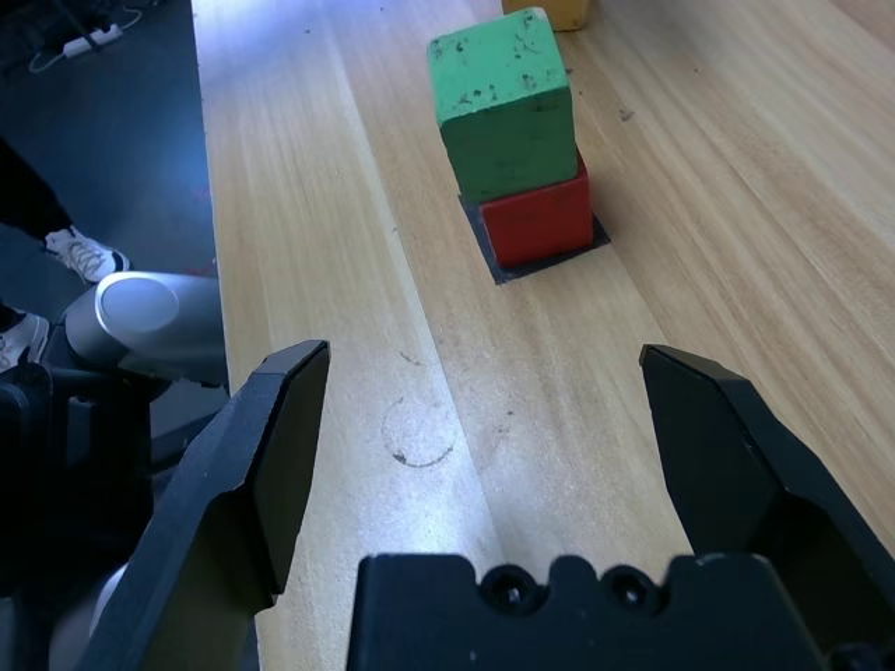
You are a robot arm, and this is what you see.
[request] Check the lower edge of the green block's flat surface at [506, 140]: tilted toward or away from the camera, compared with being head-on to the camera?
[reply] Away from the camera
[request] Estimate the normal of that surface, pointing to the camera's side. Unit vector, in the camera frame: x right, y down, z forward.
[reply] (0.10, 0.87, -0.48)
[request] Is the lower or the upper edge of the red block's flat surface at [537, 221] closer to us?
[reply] The upper edge
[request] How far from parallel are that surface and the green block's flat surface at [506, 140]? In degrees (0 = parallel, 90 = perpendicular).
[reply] 4°
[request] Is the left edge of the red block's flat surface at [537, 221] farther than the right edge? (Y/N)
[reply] N
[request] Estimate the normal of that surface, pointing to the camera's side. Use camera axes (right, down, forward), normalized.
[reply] (0.12, 0.84, -0.53)
